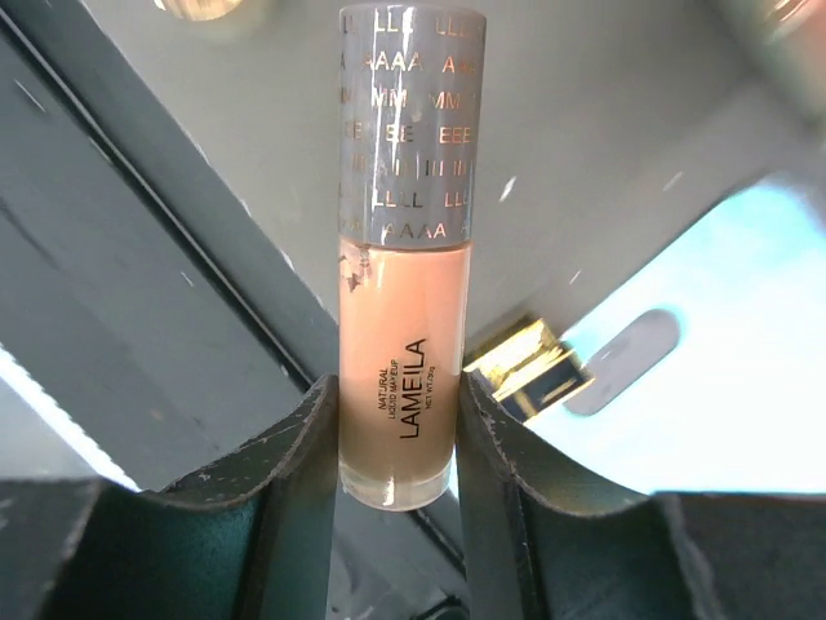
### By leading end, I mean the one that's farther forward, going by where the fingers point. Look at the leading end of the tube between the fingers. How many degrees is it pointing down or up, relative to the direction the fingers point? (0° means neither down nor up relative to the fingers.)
Up by 57°.

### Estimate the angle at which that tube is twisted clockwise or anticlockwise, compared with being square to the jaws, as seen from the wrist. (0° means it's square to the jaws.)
Clockwise by 1°.

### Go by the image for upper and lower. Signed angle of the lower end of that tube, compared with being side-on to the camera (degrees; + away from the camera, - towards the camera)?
15

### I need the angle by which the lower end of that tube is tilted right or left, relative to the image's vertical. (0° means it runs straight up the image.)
Left by 1°.

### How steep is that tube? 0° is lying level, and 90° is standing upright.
5°.

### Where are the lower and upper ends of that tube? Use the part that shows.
398,510 and 409,4

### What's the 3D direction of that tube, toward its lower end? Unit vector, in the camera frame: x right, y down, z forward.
[-0.03, 0.96, 0.29]

